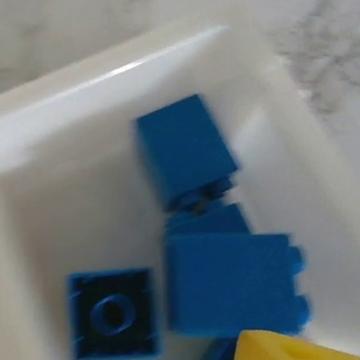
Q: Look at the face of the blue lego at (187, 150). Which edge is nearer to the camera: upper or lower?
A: The lower edge
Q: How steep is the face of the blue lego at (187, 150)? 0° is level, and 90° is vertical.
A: 3°
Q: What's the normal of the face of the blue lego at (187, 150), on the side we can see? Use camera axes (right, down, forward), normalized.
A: [0.09, -0.24, -0.97]
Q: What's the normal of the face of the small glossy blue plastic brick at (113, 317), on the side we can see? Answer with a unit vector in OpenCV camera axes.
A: [0.14, -0.30, -0.94]
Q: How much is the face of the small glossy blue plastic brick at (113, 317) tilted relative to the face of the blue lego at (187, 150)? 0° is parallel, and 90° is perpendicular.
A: 5°
